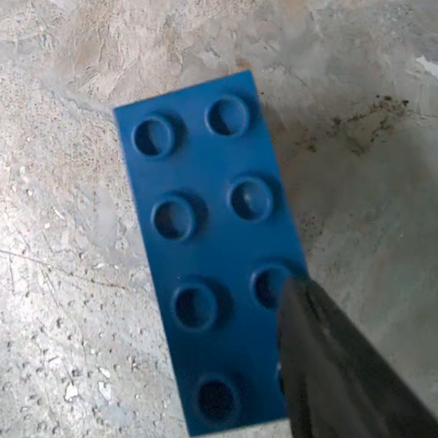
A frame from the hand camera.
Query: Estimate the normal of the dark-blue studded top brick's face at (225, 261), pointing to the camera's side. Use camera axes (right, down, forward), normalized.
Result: x=0.03, y=0.09, z=-1.00
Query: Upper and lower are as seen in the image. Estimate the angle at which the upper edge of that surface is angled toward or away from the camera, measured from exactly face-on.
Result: toward by 9°
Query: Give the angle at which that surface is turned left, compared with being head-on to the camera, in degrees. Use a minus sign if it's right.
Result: -2
